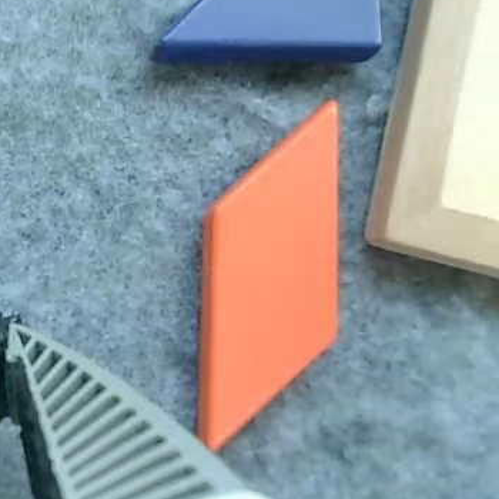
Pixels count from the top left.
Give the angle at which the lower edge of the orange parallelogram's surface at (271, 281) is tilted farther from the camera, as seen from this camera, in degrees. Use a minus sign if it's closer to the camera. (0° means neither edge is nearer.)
-1

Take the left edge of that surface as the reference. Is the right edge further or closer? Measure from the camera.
Further

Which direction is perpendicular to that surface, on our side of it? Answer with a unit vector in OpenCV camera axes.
(0.33, -0.06, -0.94)

